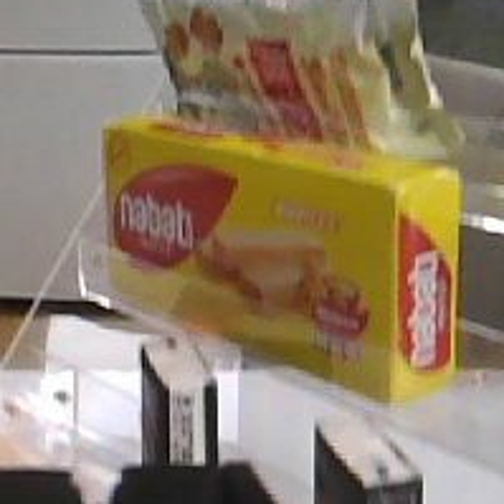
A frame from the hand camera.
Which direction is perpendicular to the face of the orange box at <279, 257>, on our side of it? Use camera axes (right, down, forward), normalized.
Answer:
[-0.74, 0.19, -0.65]
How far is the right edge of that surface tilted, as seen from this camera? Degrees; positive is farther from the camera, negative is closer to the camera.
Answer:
-47
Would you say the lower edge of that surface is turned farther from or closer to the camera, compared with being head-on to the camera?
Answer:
farther
